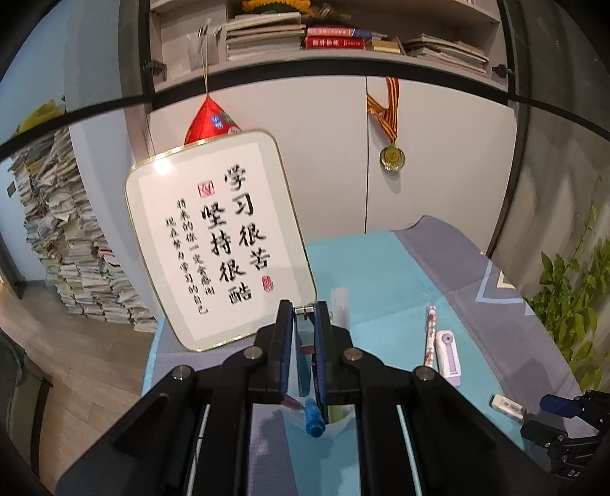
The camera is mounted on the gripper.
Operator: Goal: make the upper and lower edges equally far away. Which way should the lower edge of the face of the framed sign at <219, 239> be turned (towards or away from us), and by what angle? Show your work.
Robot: Normal (right, down, forward): x=0.34, y=0.12, z=-0.93
Result: turn it 5° towards us
